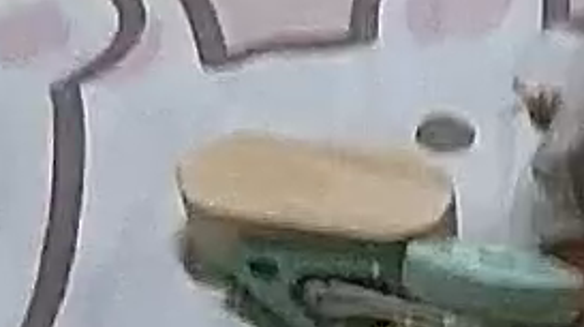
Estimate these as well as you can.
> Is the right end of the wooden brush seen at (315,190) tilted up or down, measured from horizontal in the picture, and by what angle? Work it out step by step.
Ends: right (454,203); left (176,176)
Result: 6° down
